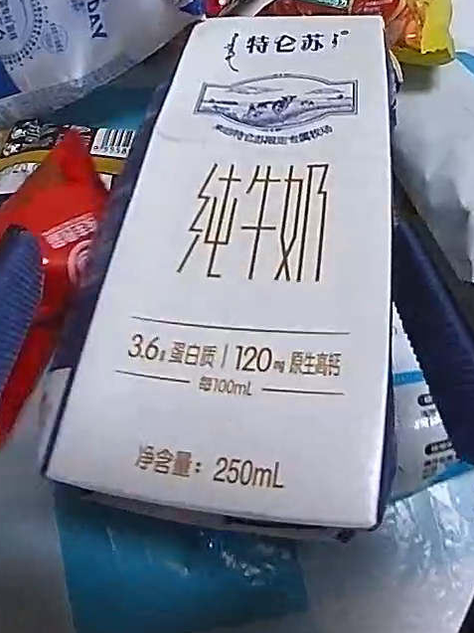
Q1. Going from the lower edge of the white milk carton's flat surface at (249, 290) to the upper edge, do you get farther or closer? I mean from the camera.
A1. farther

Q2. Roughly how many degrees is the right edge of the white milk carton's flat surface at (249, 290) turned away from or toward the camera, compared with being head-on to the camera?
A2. 7 deg toward the camera

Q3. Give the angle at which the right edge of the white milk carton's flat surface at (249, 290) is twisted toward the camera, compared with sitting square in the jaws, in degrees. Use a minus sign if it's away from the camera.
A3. 10

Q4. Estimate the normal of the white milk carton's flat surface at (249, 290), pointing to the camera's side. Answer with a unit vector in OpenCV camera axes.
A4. (-0.12, -0.45, -0.88)

